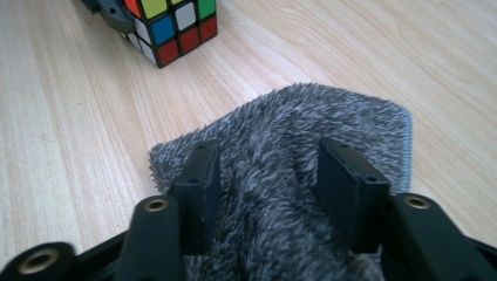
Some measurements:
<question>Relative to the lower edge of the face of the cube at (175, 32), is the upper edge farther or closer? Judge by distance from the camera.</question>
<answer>closer</answer>
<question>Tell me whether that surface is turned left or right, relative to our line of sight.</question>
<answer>right</answer>
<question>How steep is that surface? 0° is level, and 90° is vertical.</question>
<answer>87°</answer>
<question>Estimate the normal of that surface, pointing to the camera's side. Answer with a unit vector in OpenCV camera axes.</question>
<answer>(0.69, 0.63, -0.36)</answer>
